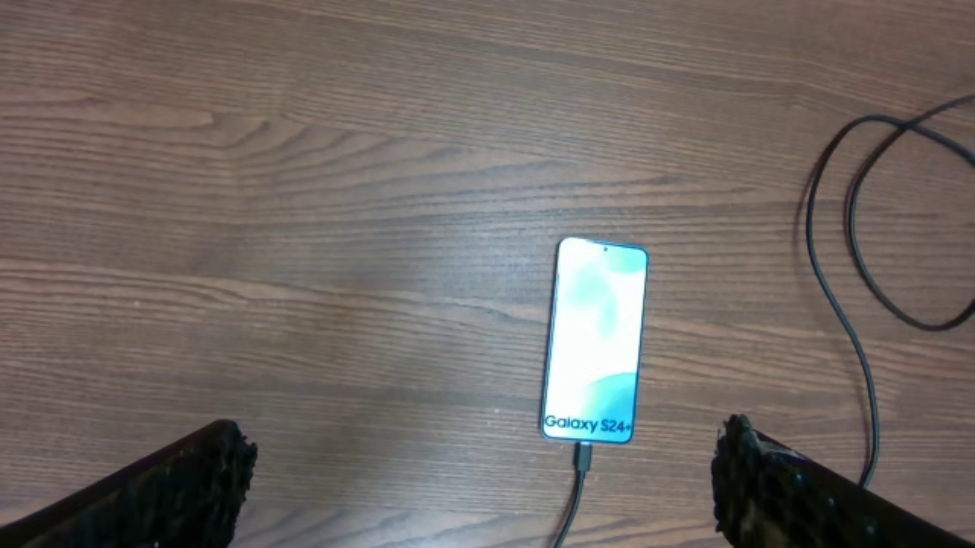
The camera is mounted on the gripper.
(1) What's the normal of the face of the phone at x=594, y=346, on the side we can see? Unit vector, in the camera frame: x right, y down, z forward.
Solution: (0.11, -0.06, -0.99)
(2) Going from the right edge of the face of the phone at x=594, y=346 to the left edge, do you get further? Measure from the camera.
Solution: no
